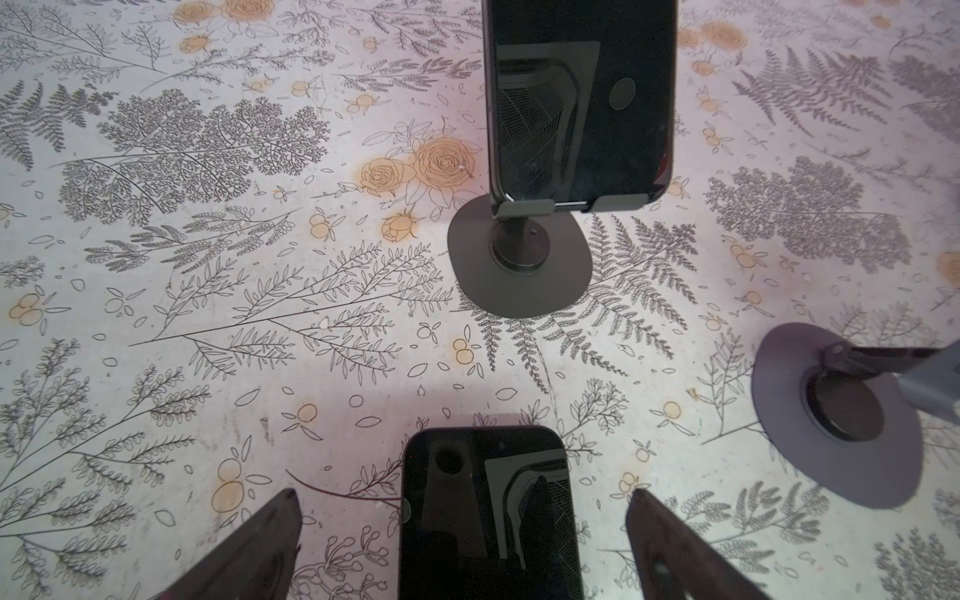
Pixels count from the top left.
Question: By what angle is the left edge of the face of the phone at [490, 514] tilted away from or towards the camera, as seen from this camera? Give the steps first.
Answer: Normal (right, down, forward): x=0.07, y=-0.40, z=-0.91
Result: towards by 6°

